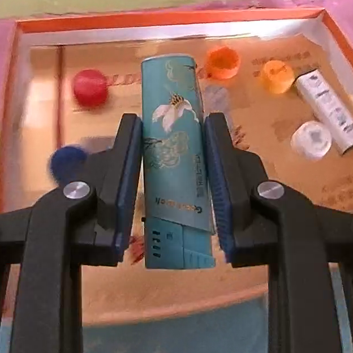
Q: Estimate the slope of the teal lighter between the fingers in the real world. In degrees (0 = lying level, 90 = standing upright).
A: 10°
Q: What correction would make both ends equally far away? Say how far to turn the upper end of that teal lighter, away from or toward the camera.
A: turn it 17° toward the camera
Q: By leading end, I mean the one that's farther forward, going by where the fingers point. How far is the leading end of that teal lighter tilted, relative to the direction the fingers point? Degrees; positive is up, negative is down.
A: 38
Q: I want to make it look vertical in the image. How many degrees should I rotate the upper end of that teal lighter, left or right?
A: turn it 2° right
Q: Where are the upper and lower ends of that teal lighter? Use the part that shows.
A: column 169, row 55 and column 178, row 269
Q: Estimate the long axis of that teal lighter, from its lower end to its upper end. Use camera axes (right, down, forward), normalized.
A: [-0.04, -0.97, 0.22]
